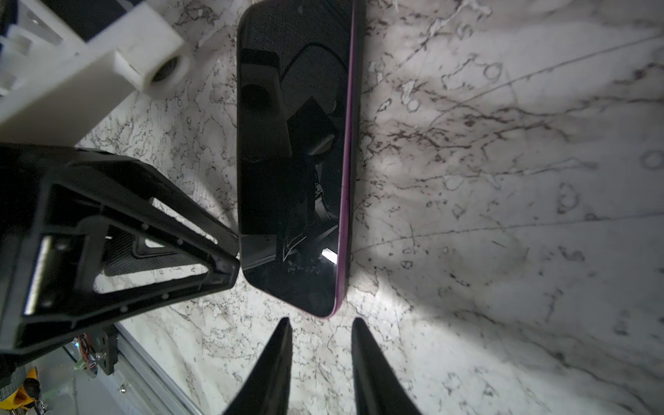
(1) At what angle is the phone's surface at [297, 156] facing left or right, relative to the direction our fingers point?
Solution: 29 deg left
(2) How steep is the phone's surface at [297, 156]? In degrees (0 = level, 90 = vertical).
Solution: 1 deg
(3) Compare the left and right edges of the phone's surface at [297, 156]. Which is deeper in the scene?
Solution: left
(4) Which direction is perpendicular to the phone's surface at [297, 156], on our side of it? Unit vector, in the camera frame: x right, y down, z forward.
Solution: x=-0.42, y=0.16, z=-0.89
